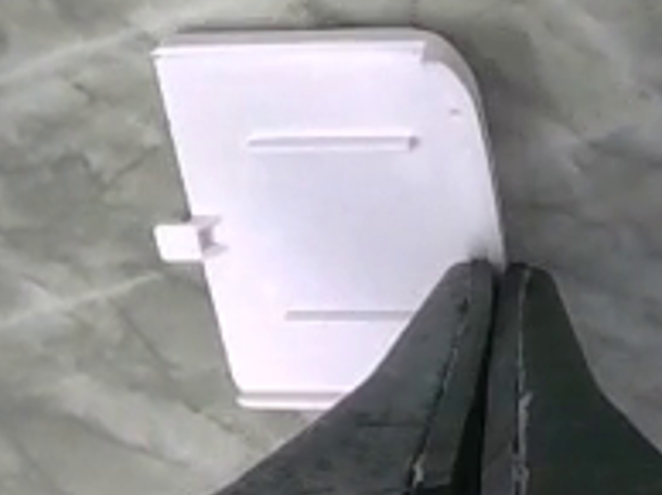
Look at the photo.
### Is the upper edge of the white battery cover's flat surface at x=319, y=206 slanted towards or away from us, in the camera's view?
Towards us.

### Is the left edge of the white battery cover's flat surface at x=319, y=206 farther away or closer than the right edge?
Farther away.

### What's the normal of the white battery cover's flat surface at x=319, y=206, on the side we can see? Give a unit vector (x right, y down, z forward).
(-0.25, 0.58, -0.78)

